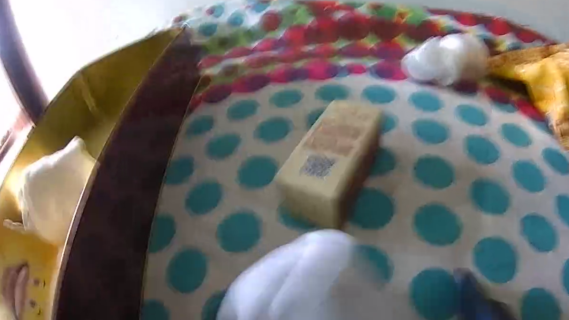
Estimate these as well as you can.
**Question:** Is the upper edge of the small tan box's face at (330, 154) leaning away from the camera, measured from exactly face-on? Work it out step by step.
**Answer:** Normal (right, down, forward): x=-0.20, y=-0.68, z=-0.70
Result: Yes.

